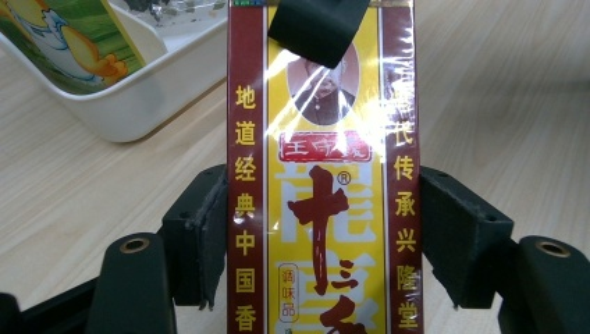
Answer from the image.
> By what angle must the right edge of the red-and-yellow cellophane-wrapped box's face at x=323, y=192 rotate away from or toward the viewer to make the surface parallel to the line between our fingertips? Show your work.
Normal (right, down, forward): [0.04, -0.20, -0.98]
Line between the fingertips: [1.00, 0.00, 0.00]
Result: Turn it toward the viewer by 2°.
